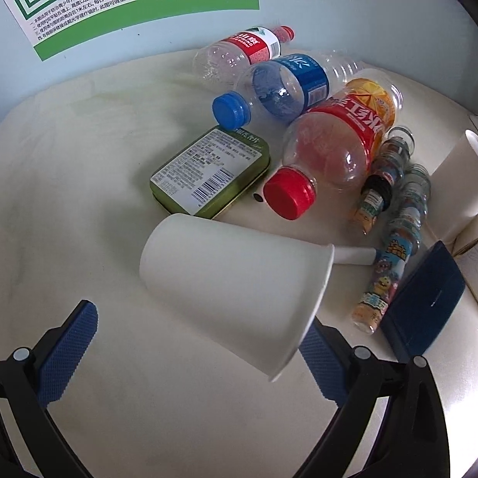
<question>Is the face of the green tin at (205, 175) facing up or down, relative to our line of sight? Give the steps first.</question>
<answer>Normal (right, down, forward): (-0.03, -0.37, -0.93)
Result: Up</answer>
